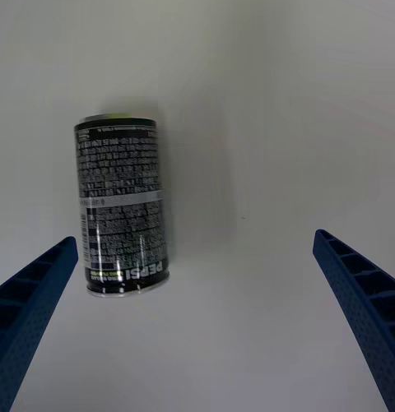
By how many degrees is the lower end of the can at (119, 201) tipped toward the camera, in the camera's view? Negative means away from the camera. -3
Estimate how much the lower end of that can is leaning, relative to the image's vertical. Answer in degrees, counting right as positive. 6
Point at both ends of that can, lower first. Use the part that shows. (129, 294) and (111, 114)
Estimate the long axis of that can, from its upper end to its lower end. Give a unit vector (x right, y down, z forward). (0.11, 0.99, 0.09)
